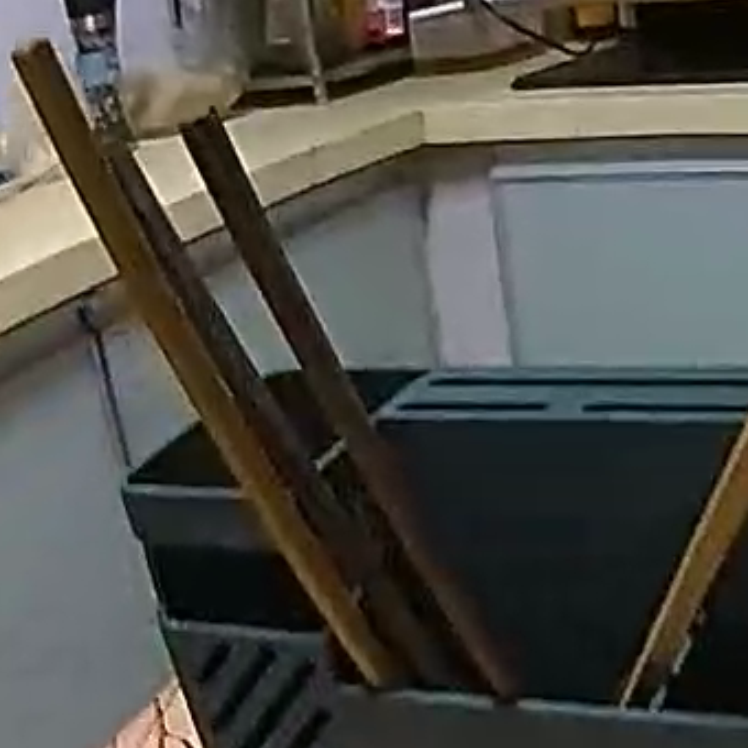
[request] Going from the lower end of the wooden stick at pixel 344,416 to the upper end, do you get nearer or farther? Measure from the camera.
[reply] nearer
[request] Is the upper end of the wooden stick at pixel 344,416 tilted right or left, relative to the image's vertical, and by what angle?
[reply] left by 27°
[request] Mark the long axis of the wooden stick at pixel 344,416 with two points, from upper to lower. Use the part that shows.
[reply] 201,118 and 506,706
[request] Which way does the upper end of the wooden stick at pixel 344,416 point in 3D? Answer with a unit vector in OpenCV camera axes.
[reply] x=-0.39, y=-0.77, z=-0.51
